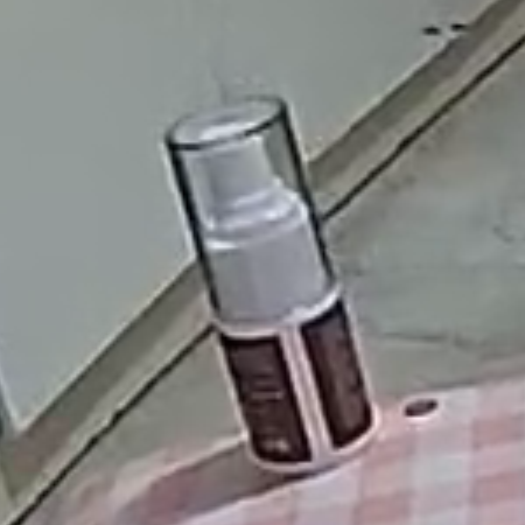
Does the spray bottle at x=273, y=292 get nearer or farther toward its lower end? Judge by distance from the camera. Farther
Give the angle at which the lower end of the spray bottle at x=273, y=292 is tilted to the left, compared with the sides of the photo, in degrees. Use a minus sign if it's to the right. -16
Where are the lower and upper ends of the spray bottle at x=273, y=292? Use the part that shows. x=324, y=471 and x=223, y=113
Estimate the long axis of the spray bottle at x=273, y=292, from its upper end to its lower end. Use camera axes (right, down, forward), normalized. x=0.27, y=0.94, z=0.20
